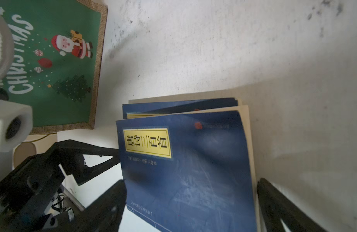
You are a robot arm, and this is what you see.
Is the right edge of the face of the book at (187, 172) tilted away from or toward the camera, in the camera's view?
toward the camera
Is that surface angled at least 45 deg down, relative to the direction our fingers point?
no
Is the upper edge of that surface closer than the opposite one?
yes
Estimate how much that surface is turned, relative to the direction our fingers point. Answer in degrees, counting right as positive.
-34
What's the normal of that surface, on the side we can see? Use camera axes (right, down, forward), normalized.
(-0.61, 0.09, -0.79)
